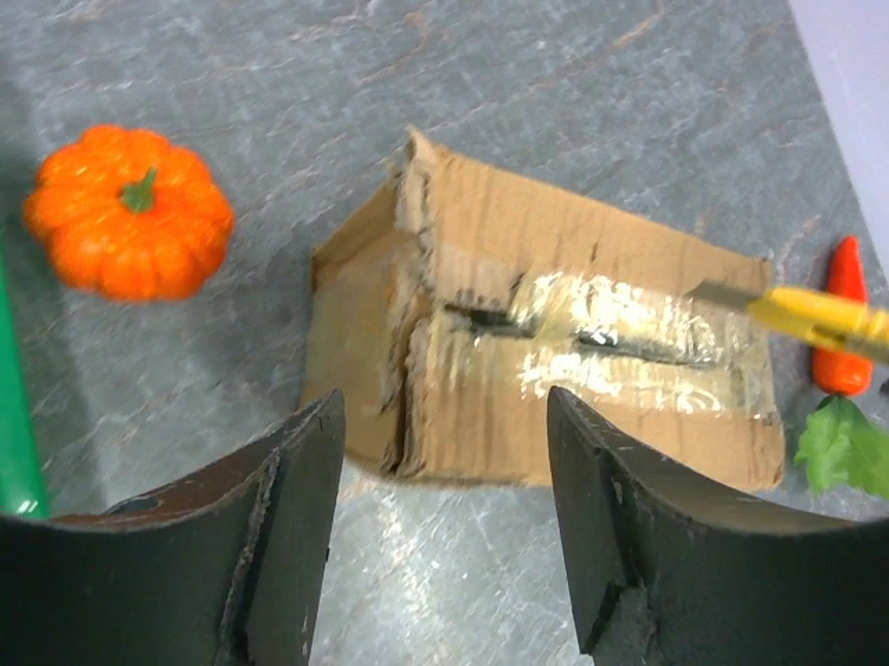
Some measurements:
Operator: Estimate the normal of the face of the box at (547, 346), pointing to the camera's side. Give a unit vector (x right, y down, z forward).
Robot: [0.44, -0.17, -0.88]
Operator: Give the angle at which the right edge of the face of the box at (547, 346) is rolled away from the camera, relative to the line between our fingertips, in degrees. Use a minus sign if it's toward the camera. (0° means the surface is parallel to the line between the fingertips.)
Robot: 27
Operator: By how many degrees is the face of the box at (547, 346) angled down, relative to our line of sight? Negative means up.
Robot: -11
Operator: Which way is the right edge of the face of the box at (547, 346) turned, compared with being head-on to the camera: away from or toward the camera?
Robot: Away
